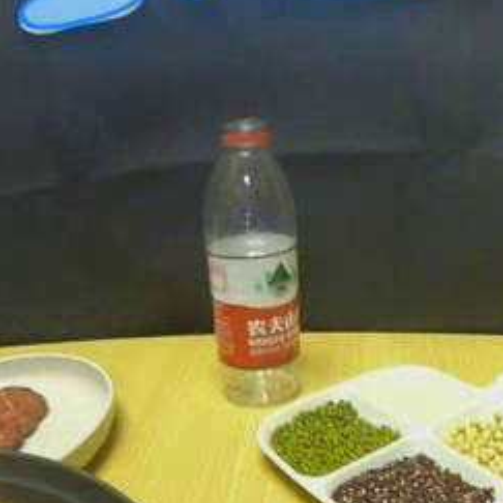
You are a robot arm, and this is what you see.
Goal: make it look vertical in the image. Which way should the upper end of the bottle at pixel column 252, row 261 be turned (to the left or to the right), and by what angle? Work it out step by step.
Ends: upper column 244, row 118; lower column 261, row 405
Result: Turn it 3 deg right

